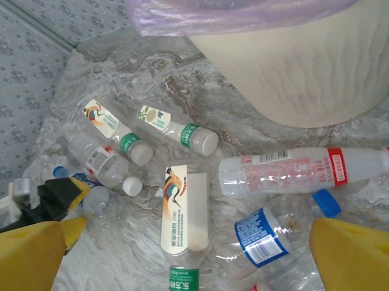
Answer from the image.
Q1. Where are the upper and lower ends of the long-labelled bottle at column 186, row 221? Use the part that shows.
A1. column 186, row 160 and column 186, row 290

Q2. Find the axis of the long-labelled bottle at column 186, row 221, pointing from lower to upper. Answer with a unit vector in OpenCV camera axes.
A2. x=-0.01, y=-0.98, z=0.22

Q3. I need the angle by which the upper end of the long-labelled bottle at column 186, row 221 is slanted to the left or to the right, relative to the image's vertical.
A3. 0°

